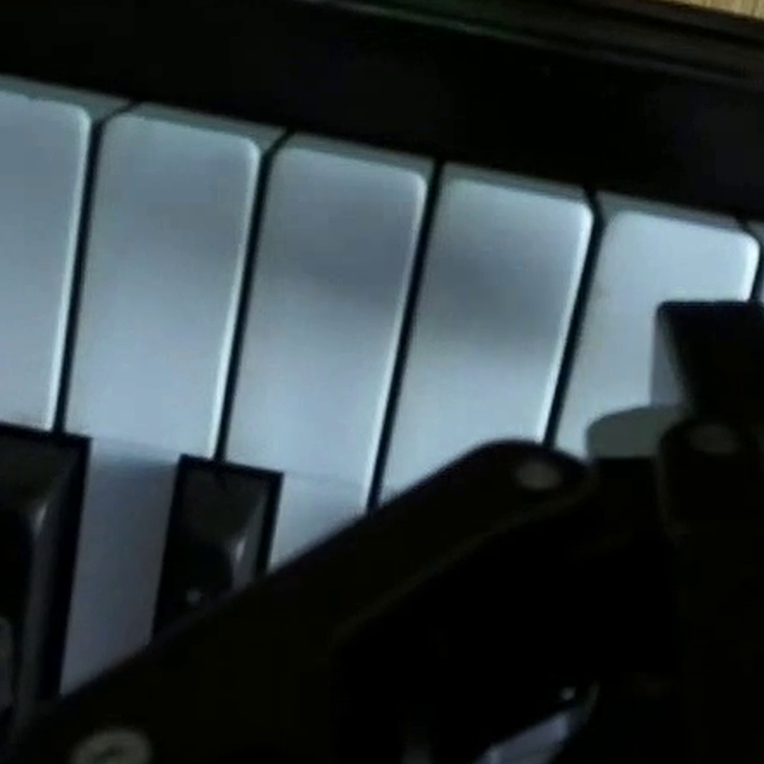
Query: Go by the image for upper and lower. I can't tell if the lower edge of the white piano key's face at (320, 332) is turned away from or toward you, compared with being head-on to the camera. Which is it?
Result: Away from me.
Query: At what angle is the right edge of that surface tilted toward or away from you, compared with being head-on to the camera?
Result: Toward me by 7 degrees.
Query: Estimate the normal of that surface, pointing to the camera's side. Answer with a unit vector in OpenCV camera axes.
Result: x=-0.06, y=0.33, z=-0.94
